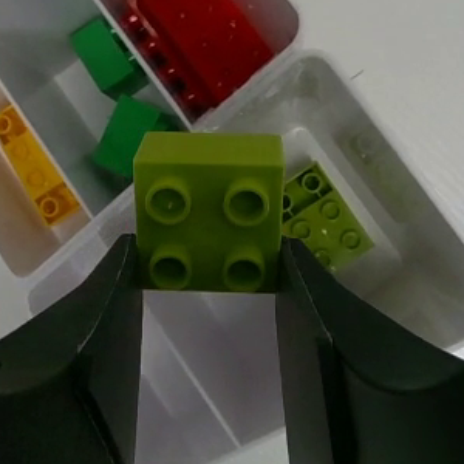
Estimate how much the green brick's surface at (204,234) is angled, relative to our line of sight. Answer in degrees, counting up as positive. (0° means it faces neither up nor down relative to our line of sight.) -23
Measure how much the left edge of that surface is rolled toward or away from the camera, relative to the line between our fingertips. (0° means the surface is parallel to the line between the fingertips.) 1° toward
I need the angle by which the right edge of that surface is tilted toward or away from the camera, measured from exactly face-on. 0°
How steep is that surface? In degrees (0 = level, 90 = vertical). 22°
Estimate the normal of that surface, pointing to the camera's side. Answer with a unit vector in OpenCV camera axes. x=0.04, y=0.39, z=-0.92
